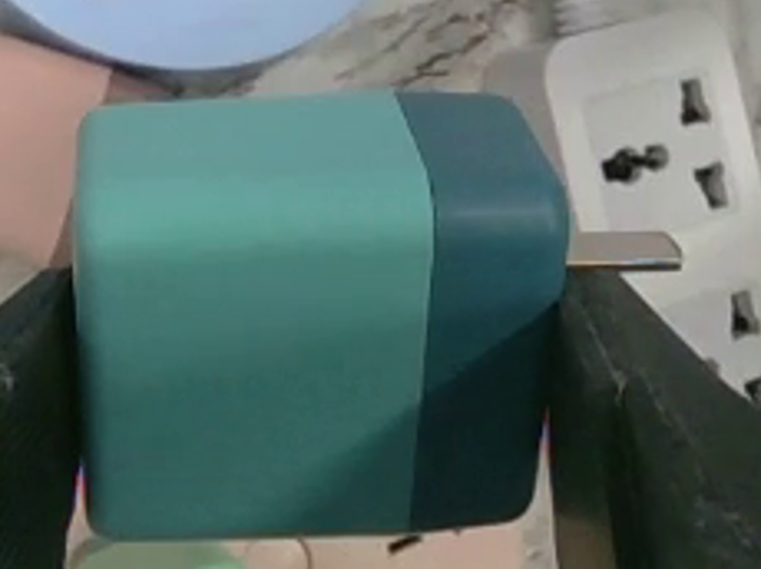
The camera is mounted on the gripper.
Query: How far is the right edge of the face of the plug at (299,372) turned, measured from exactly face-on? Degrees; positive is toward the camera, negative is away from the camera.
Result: -6
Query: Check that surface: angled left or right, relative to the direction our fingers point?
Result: right
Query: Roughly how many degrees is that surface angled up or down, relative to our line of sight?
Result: 33° down
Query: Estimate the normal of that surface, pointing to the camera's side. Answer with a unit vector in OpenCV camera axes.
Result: x=0.13, y=0.50, z=-0.86
